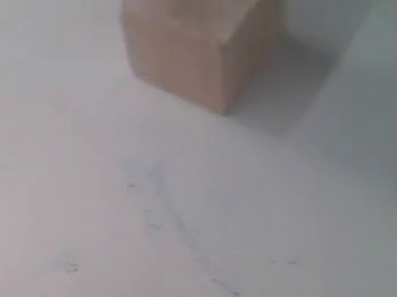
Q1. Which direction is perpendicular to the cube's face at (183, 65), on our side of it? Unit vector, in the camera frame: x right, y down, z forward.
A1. [-0.54, 0.74, -0.39]

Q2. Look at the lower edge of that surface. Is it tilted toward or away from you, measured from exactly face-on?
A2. Away from me.

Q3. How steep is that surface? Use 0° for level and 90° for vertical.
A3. 89°.

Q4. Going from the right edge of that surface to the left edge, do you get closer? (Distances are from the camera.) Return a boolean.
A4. False

